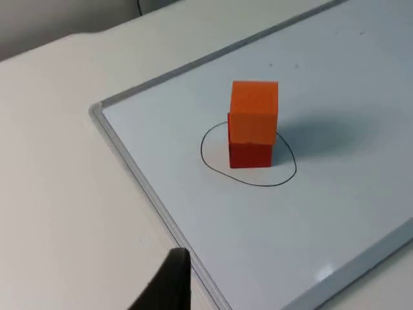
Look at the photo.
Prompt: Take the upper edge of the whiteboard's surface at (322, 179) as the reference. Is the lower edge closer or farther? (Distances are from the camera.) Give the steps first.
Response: Normal (right, down, forward): x=-0.09, y=-0.66, z=-0.75
Result: closer

